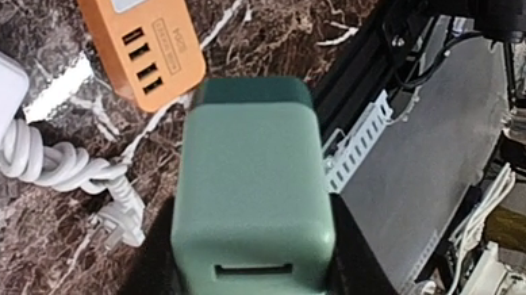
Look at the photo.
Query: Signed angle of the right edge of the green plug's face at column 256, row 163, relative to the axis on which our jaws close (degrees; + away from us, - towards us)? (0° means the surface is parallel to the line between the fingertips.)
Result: 2
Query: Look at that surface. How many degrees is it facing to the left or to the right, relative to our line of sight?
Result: 1 degree right.
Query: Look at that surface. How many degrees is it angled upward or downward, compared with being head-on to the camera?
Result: 44 degrees up.
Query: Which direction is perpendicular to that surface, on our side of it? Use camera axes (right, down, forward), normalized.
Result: (0.02, -0.72, -0.70)
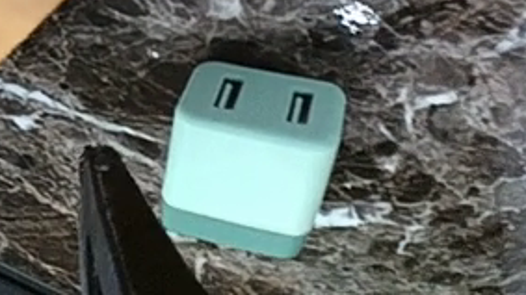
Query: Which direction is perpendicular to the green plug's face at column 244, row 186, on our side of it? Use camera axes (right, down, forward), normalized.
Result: (-0.19, 0.64, -0.74)
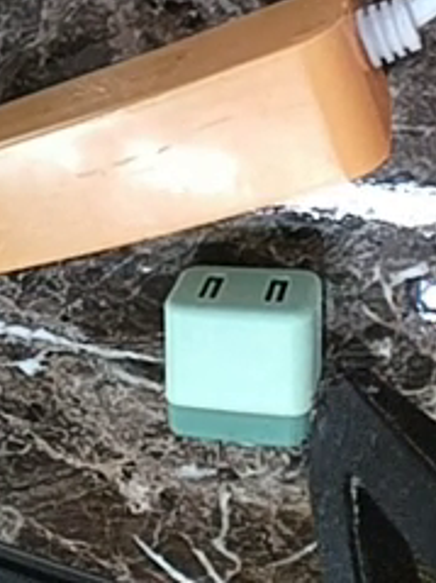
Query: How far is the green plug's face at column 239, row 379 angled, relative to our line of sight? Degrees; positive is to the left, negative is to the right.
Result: 15
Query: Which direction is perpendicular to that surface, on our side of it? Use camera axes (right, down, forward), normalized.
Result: (-0.23, 0.46, -0.86)
